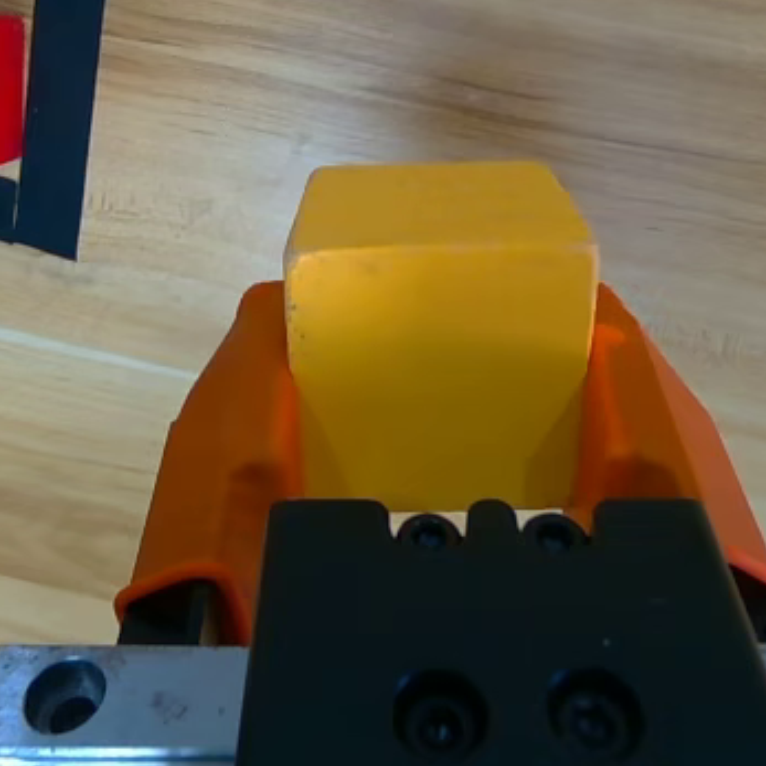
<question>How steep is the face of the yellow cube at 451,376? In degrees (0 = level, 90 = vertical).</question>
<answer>8°</answer>
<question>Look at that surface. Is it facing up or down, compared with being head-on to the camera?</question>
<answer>Down</answer>
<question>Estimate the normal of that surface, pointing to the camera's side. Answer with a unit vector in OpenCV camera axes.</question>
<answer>x=0.00, y=0.51, z=-0.86</answer>
